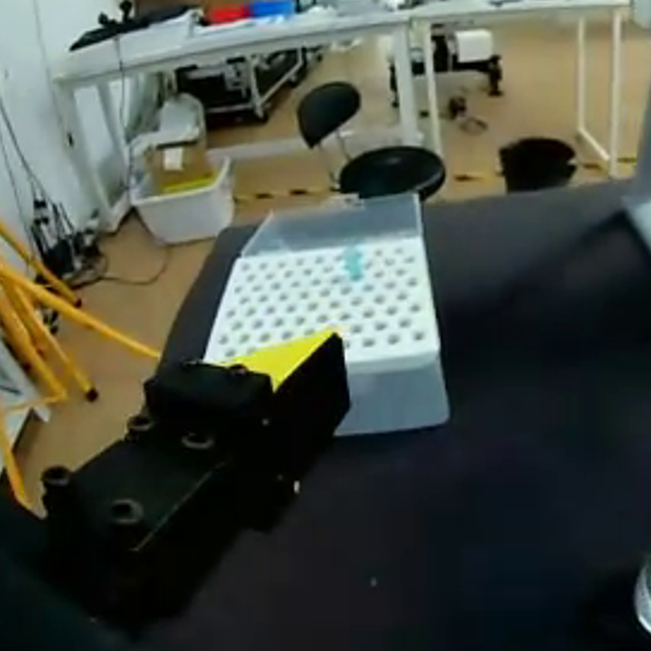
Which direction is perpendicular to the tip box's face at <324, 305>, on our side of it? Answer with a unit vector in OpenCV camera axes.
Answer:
[-0.20, -0.72, -0.67]
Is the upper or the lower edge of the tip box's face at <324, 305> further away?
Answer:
The upper edge.
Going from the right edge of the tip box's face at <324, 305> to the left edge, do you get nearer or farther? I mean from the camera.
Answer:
Farther.
